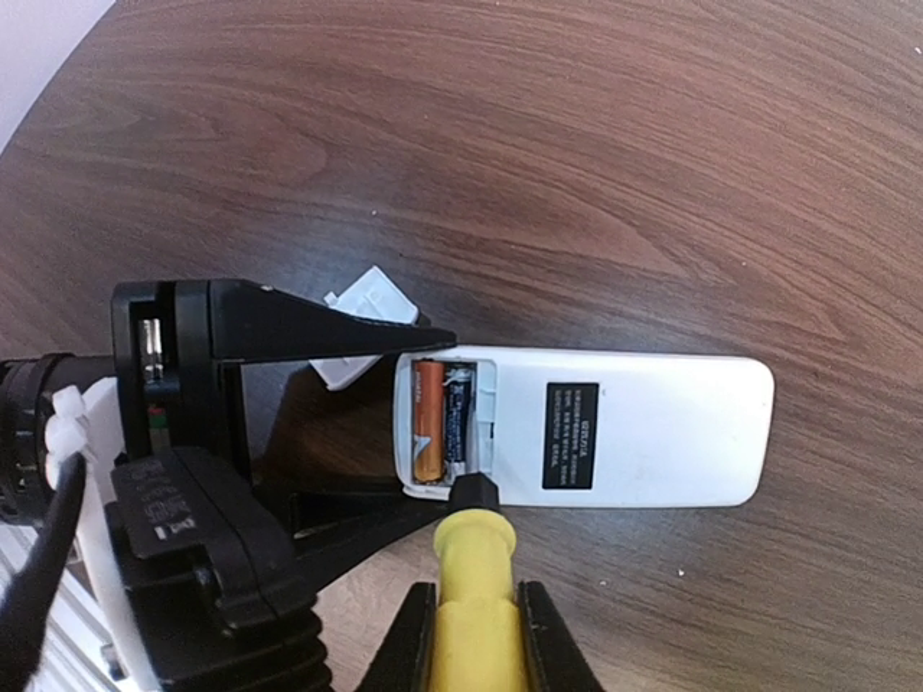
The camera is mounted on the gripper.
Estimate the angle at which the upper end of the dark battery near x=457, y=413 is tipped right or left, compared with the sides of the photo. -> 4 deg right
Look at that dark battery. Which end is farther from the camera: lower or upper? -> the lower end
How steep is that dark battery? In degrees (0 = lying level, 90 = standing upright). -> 19 deg
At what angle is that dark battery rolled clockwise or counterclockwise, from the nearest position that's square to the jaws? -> 5 deg clockwise
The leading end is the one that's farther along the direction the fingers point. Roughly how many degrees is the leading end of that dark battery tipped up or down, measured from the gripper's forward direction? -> 70 deg up
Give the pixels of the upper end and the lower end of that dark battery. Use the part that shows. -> x=460, y=363 and x=454, y=463
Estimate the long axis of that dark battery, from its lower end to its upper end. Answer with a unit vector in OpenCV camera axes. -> x=0.06, y=-1.00, z=-0.07
